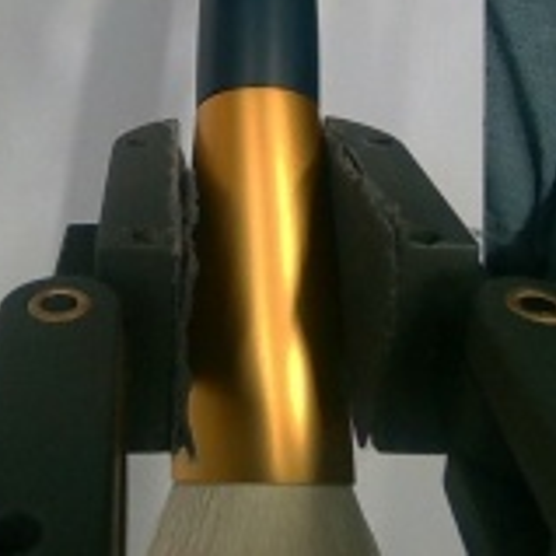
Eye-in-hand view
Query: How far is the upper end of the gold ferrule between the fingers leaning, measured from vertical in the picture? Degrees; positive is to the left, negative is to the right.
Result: 0
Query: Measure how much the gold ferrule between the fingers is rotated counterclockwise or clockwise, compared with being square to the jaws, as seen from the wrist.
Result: 3 degrees CW
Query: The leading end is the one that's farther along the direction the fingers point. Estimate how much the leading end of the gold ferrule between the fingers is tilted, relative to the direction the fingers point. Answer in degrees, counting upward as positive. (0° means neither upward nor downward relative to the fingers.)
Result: 49
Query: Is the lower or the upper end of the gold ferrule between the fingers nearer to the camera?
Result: Lower
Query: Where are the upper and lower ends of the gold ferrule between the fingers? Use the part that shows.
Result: x=266, y=88 and x=267, y=483
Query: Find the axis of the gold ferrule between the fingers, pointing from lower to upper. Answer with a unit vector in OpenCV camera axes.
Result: x=0.00, y=-0.97, z=0.22
